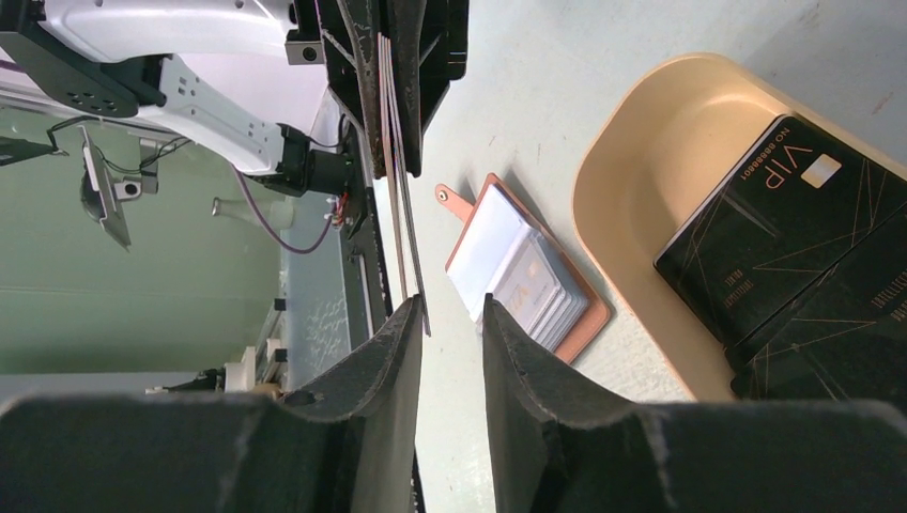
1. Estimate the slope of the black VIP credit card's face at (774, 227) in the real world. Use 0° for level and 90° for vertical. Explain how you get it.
Normal (right, down, forward): [-0.87, -0.11, -0.49]
Up: [-0.89, -0.13, -0.43]
Result: 4°
